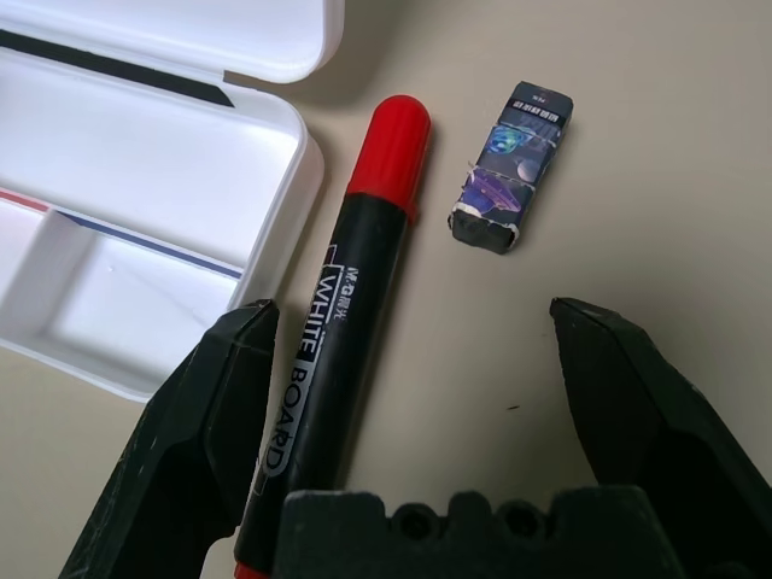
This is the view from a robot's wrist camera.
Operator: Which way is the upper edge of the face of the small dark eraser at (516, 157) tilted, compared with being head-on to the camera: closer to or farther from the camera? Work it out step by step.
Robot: Normal (right, down, forward): (-0.06, -0.24, -0.97)
Result: farther
